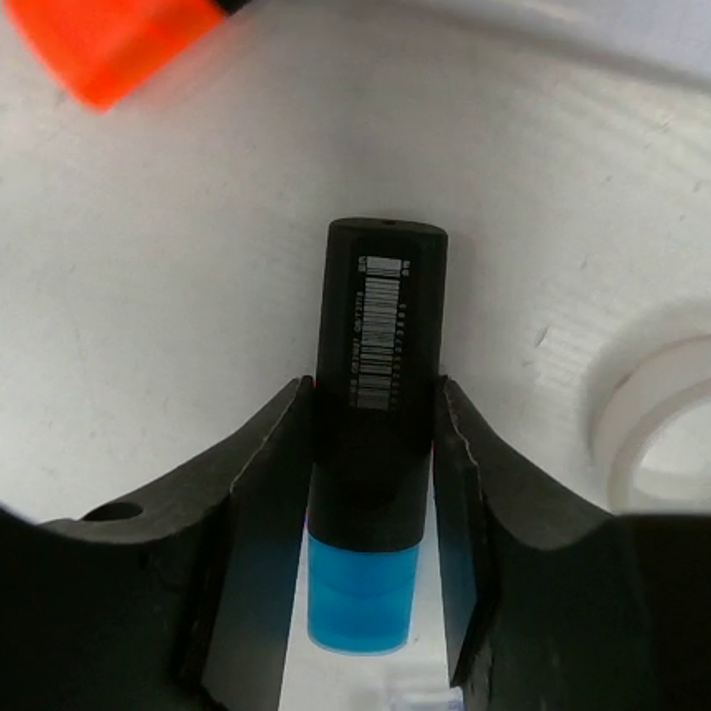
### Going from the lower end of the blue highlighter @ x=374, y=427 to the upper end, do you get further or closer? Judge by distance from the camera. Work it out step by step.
Ends: upper x=395, y=221; lower x=352, y=654
Axis, lower to upper (right, down, forward): x=0.08, y=-0.94, z=-0.34
Result: closer

